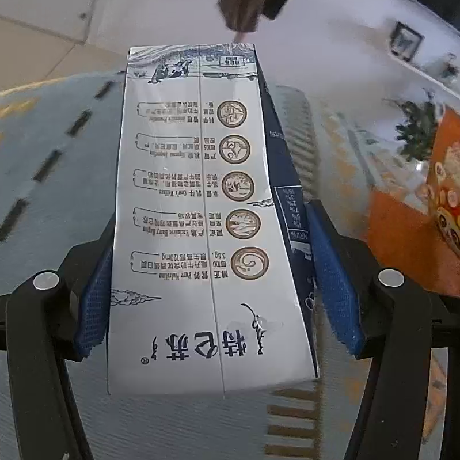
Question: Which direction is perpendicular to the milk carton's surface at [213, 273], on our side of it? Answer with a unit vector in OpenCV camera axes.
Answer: [0.14, -0.35, -0.92]

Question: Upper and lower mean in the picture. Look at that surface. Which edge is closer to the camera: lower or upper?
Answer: lower

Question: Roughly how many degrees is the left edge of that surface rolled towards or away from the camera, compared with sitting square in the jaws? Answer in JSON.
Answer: {"direction": "towards", "degrees": 6}

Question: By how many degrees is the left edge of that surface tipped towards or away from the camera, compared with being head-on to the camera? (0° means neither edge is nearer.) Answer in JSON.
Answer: {"direction": "towards", "degrees": 6}

